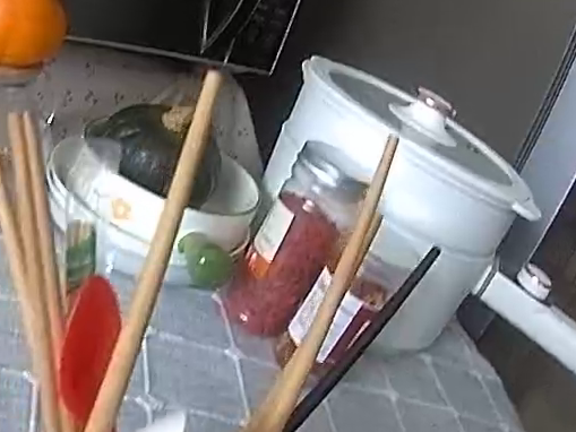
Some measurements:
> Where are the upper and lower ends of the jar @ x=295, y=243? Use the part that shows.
x=342, y=154 and x=245, y=332
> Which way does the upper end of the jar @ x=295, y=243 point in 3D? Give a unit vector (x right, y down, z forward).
(0.45, -0.83, -0.32)
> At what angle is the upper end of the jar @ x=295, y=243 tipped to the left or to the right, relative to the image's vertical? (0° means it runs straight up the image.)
right by 29°
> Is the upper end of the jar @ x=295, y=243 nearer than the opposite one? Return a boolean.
true
